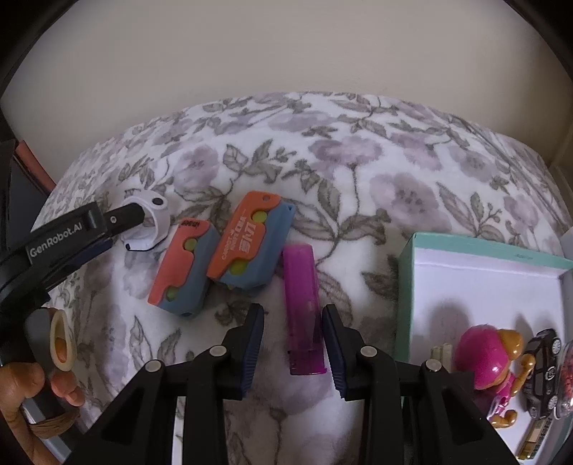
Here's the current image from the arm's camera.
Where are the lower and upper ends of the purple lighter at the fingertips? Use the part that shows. (308,375) and (297,243)
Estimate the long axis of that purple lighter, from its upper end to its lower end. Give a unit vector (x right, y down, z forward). (0.06, 0.84, -0.54)
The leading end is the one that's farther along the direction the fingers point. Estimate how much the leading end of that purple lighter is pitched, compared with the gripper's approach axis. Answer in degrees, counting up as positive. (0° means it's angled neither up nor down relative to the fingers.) 48
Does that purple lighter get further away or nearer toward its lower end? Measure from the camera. Nearer.
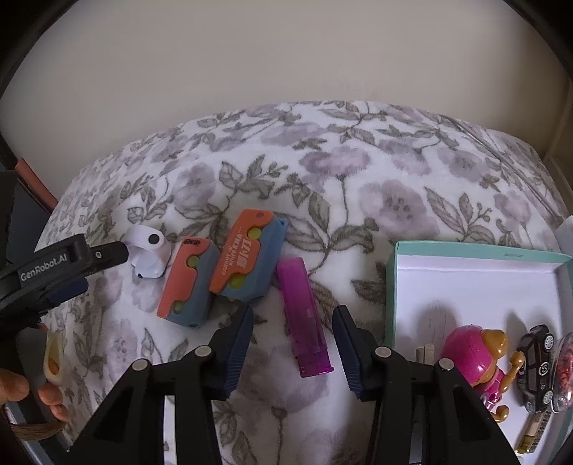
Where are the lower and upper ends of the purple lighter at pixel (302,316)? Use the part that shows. (316,376) and (288,257)
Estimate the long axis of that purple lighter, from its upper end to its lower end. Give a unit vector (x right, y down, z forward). (0.19, 0.80, -0.56)
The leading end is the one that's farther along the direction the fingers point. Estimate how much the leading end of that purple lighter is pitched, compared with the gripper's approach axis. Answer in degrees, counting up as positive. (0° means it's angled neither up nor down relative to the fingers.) 45
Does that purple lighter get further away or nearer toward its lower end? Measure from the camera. Nearer.
